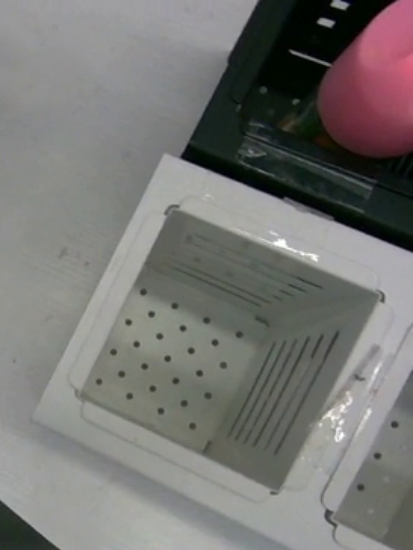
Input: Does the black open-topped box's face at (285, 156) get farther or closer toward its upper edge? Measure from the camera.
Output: Farther
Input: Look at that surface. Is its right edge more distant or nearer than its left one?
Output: More distant
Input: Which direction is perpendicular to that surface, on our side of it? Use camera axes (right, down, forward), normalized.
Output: [0.20, -0.14, -0.97]
